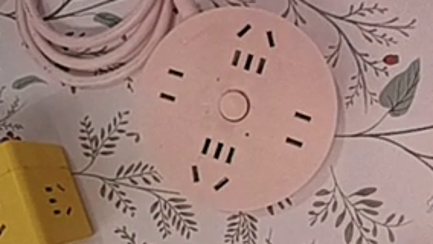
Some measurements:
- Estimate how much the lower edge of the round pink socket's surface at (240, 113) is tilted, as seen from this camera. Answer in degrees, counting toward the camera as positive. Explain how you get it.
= Normal (right, down, forward): (-0.17, -0.09, -0.98)
Result: 6
